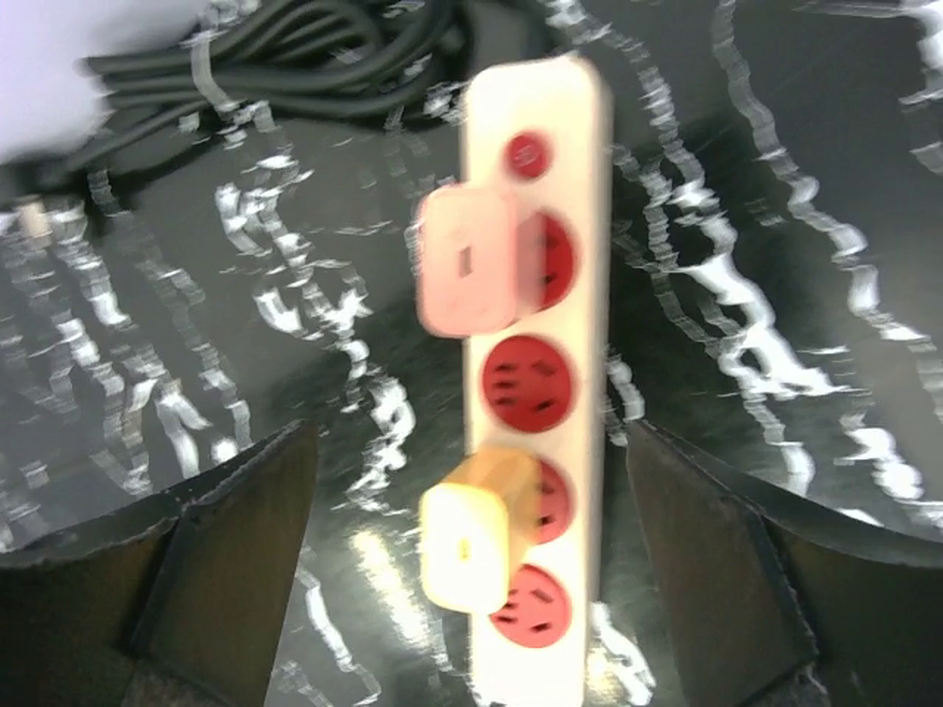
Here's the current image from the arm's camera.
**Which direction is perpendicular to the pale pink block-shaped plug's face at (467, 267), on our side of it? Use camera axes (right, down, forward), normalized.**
(-0.29, 0.18, -0.94)

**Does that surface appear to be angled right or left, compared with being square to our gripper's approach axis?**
left

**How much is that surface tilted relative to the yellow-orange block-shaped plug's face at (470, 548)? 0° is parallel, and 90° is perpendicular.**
2°

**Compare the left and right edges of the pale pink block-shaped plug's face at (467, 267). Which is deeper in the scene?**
left

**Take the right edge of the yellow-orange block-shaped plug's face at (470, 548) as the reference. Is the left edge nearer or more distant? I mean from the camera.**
more distant

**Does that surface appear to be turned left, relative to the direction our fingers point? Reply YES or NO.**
YES

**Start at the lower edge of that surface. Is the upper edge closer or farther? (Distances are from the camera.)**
closer

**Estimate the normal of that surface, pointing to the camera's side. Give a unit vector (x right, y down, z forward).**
(-0.30, 0.15, -0.94)

